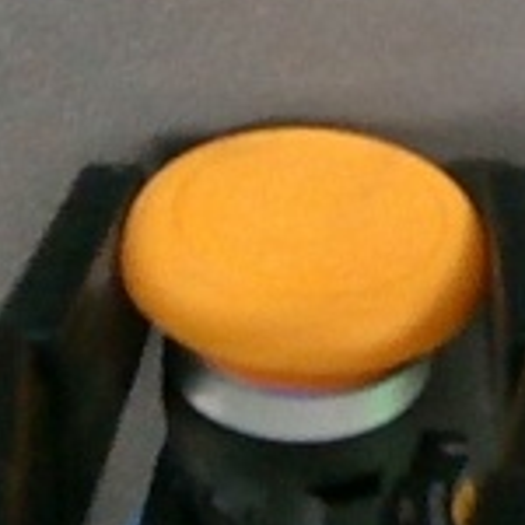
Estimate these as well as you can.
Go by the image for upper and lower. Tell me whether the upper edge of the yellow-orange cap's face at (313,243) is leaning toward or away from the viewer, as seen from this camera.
Away.
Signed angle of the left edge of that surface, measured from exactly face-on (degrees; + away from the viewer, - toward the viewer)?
1
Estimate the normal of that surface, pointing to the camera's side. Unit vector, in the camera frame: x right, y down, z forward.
(-0.04, -0.63, -0.77)
